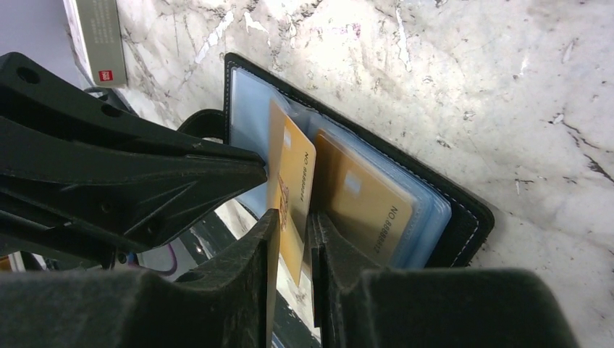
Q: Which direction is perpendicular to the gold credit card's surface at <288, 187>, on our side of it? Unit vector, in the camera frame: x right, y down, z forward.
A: [-0.87, 0.20, -0.45]
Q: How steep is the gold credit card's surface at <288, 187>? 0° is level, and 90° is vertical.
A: 13 degrees.
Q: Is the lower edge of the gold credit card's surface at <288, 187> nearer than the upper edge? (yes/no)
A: No.
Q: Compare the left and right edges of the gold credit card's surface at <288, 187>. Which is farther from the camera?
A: Left.
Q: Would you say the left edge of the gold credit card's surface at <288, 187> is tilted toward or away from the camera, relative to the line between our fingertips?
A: Away.
